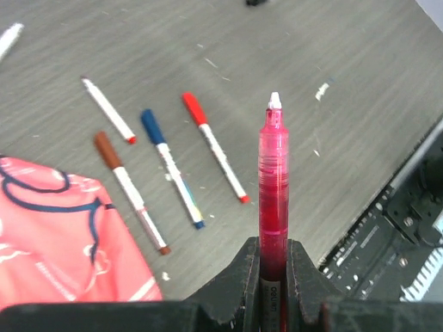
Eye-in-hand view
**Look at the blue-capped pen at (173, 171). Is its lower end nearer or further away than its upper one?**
Nearer

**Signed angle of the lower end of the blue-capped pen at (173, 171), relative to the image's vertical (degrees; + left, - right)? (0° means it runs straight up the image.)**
-26

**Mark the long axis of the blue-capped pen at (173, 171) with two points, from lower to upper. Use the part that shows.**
(202, 227) and (143, 110)

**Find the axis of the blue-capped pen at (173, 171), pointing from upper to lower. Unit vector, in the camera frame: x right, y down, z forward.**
x=0.43, y=0.88, z=-0.21

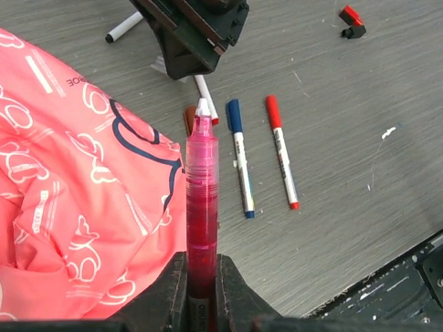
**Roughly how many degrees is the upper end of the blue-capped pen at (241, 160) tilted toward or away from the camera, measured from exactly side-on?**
17° away from the camera

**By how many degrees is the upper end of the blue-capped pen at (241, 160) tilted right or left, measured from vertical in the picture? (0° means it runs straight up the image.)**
9° left

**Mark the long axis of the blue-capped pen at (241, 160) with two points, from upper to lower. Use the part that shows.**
(231, 100) and (251, 218)

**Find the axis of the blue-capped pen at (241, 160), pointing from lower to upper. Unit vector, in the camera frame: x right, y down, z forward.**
x=-0.15, y=-0.95, z=0.28

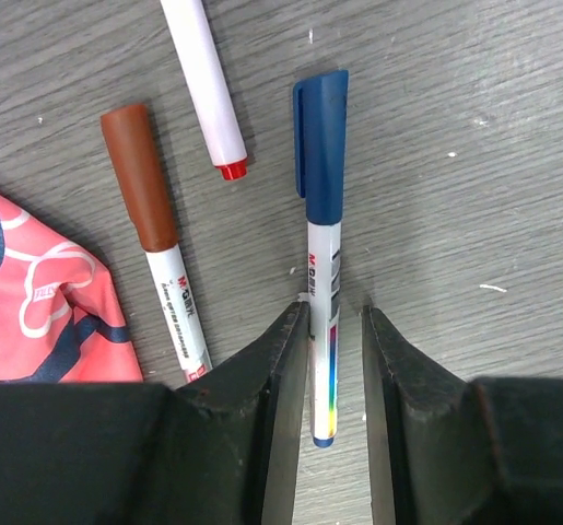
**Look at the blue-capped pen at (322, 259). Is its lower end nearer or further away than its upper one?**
Further away

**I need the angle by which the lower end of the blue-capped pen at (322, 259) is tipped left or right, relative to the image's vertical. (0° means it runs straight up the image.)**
1° right

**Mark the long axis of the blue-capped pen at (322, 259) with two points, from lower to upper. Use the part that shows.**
(325, 446) and (319, 70)

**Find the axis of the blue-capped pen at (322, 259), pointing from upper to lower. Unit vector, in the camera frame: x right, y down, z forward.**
x=0.06, y=0.87, z=0.49

